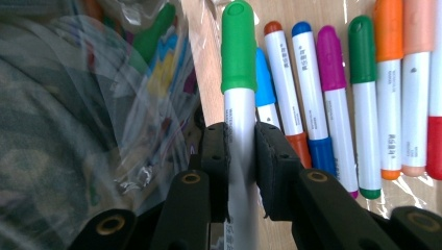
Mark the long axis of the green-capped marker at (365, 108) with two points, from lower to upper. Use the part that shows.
(370, 198) and (359, 16)
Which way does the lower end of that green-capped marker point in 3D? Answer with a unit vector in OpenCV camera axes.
x=0.14, y=0.98, z=0.12
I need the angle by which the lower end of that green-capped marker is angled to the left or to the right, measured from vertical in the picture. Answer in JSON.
{"direction": "right", "degrees": 4}
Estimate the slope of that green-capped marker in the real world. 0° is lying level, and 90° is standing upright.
1 degree
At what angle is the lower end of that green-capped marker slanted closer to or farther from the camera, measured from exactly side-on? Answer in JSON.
{"direction": "farther", "degrees": 7}
